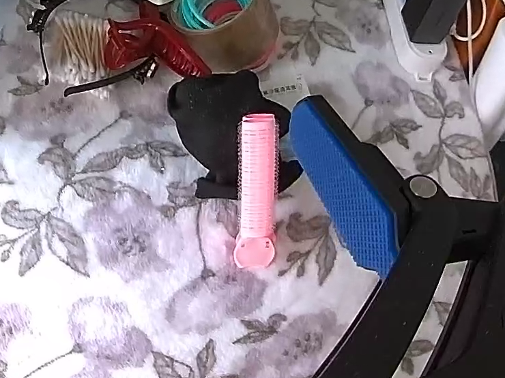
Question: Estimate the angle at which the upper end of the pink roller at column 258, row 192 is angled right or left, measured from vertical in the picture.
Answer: right by 2 deg

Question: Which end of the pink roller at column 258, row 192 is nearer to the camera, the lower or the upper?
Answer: upper

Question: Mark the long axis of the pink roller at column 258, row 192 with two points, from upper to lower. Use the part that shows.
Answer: column 258, row 113 and column 253, row 270

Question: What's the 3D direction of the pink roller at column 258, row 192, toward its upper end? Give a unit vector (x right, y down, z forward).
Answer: x=-0.01, y=-0.92, z=-0.39

